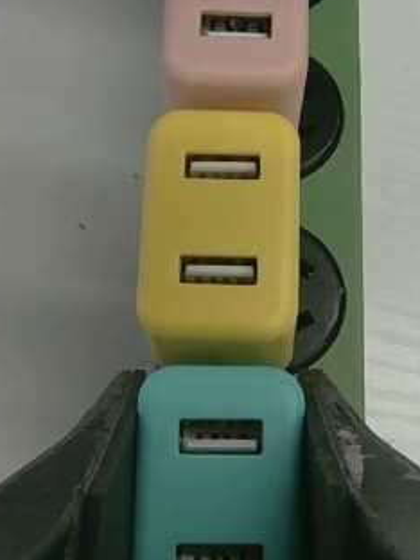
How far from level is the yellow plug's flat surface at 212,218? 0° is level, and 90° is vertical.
2 degrees
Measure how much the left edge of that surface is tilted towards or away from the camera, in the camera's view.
away by 1 degree
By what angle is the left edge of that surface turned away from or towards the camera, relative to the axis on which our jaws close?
0 degrees
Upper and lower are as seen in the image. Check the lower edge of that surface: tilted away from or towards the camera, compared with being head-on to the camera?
towards
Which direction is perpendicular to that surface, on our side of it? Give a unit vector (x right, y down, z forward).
(-0.02, -0.28, -0.96)
